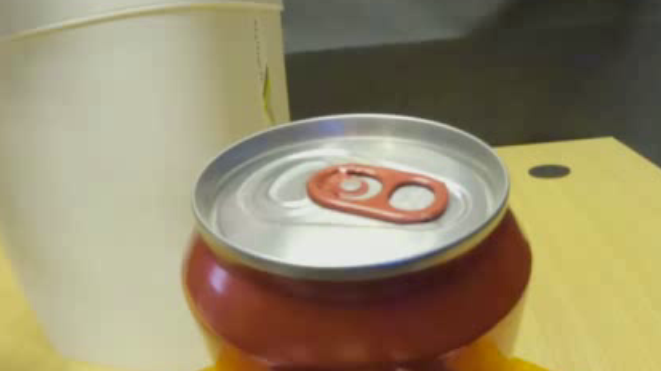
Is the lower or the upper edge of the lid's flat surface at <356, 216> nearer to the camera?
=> lower
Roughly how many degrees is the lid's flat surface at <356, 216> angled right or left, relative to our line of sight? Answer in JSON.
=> {"direction": "left", "degrees": 8}
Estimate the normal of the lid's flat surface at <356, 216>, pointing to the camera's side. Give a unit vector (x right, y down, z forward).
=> (-0.11, -0.80, -0.59)
